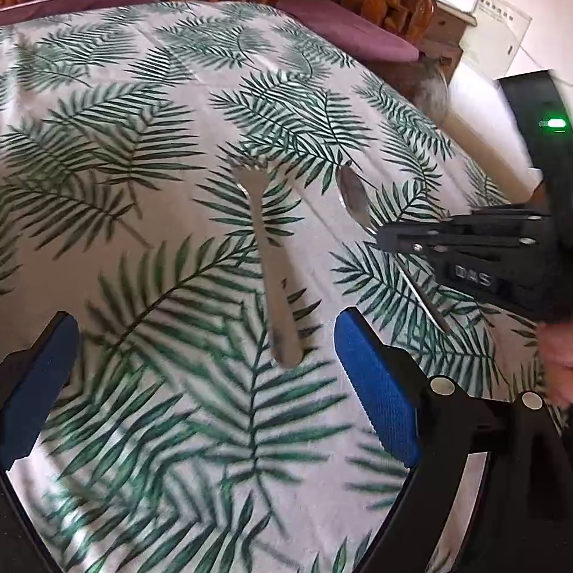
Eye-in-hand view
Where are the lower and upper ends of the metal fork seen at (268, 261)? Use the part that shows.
(287, 368) and (245, 155)
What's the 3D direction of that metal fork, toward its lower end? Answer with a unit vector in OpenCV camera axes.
(0.19, 0.86, -0.47)
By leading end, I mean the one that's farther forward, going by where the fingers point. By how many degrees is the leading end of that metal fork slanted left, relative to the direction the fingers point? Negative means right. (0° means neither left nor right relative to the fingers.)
4
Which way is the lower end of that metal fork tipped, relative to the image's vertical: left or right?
right
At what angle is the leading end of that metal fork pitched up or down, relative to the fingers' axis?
34° up
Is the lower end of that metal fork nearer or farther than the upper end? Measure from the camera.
nearer
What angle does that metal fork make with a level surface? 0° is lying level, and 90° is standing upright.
1°
